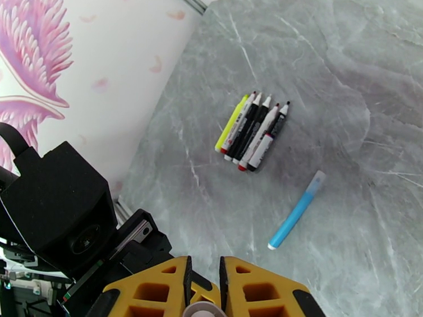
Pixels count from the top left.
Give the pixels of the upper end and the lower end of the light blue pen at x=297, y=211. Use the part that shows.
x=322, y=172 and x=270, y=249

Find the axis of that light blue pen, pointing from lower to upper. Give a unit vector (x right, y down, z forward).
[0.53, -0.84, -0.11]

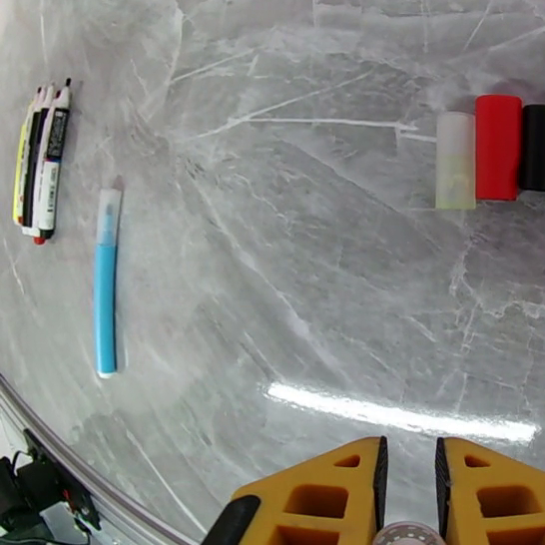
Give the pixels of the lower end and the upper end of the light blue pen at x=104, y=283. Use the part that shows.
x=108, y=378 and x=112, y=188

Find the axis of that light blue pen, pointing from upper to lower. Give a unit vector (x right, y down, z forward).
[-0.16, 0.95, 0.26]

